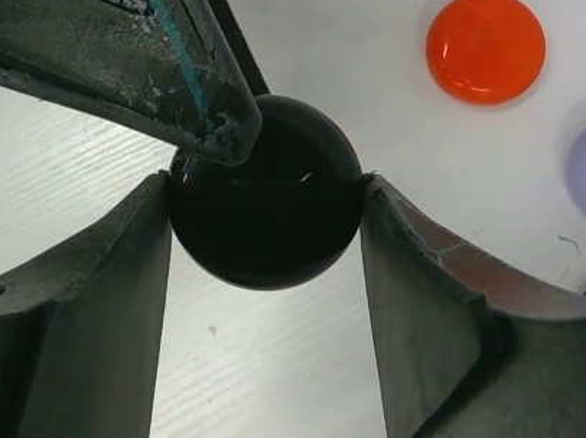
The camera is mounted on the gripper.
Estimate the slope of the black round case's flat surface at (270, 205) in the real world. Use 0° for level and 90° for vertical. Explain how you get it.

Normal (right, down, forward): [0.05, 0.25, -0.97]
Up: [-0.08, 0.06, -1.00]
Result: 13 degrees.

